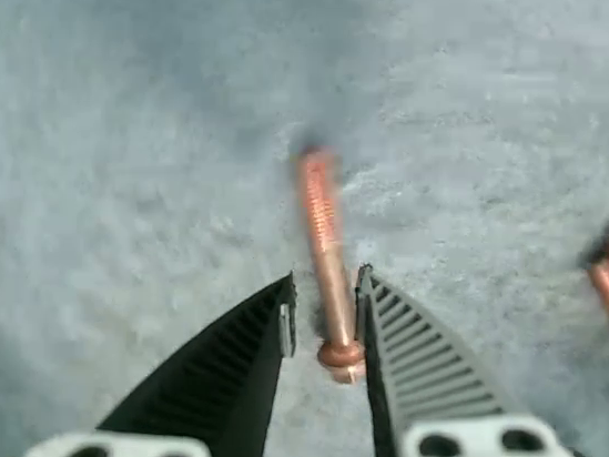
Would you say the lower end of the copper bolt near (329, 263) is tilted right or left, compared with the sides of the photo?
Right
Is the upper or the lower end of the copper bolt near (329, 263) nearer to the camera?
The upper end
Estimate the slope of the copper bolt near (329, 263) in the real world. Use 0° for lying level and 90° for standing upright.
1°
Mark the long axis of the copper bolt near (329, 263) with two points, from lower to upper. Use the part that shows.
(349, 382) and (310, 150)
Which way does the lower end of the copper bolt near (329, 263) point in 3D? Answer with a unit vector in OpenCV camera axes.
x=0.17, y=0.93, z=0.33
